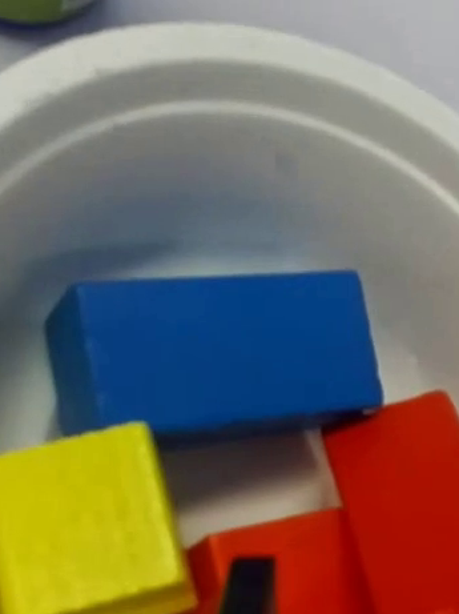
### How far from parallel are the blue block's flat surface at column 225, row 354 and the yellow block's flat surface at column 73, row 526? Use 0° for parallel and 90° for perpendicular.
14°

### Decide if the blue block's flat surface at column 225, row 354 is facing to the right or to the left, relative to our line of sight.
to the right

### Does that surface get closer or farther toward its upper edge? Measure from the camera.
farther

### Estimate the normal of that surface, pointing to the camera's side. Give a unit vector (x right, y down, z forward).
(0.31, -0.36, -0.88)

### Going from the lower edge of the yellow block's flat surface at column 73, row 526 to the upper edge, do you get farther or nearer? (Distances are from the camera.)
farther

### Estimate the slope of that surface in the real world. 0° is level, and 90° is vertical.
14°

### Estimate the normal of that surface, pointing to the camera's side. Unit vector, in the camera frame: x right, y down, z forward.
(0.07, -0.40, -0.92)

